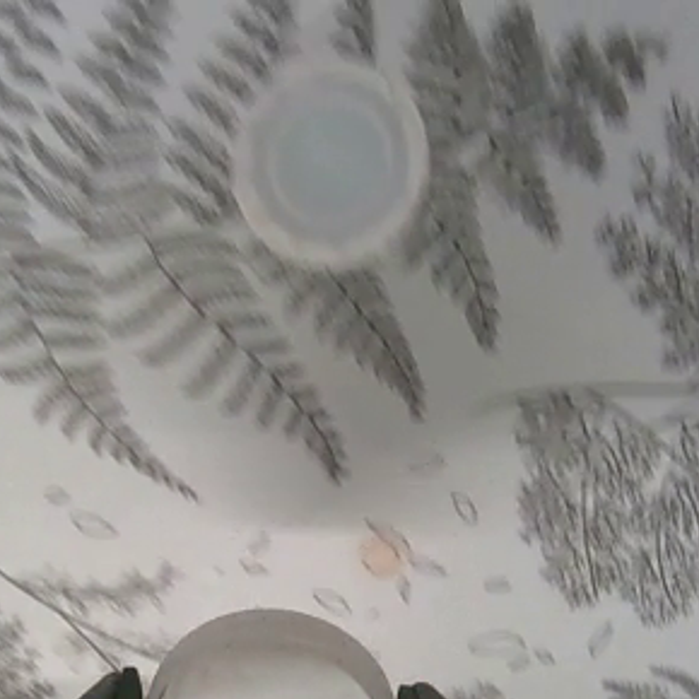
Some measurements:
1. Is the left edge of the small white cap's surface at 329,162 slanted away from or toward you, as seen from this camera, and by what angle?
2 degrees away.
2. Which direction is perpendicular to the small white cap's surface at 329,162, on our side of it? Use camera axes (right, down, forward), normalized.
[-0.01, 0.22, -0.97]
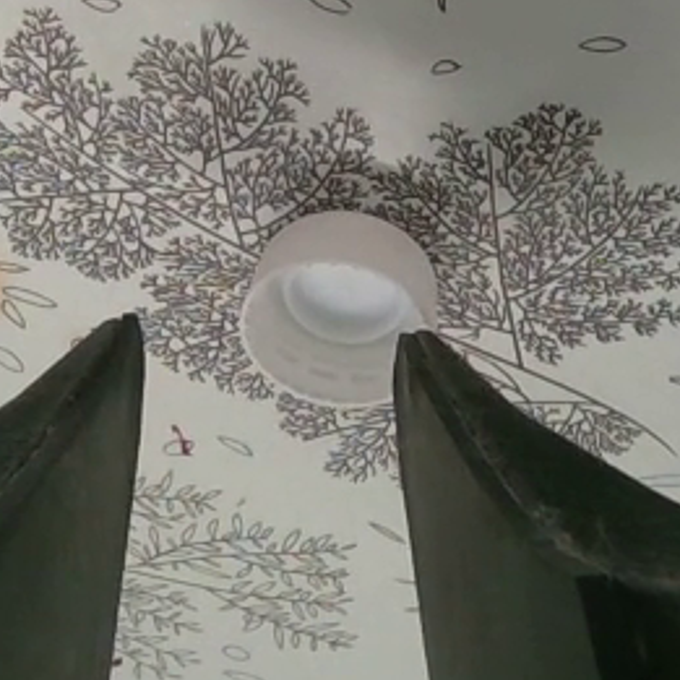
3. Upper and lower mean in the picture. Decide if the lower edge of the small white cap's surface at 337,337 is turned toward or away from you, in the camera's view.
Away.
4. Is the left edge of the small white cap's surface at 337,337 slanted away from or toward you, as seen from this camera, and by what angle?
0 degrees.
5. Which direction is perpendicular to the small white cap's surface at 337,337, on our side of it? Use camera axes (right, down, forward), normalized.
[-0.01, 0.24, -0.97]
